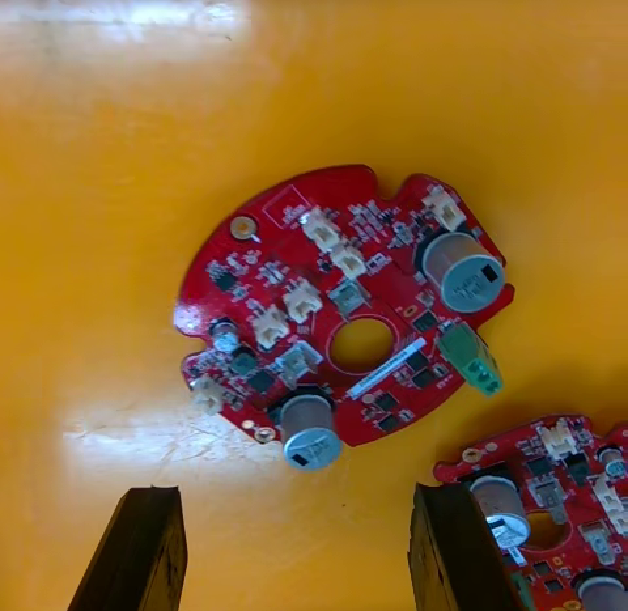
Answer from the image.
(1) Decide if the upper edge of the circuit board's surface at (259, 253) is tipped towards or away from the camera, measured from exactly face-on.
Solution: Towards the camera.
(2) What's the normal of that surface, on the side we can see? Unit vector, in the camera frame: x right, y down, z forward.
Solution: (0.15, 0.51, -0.85)
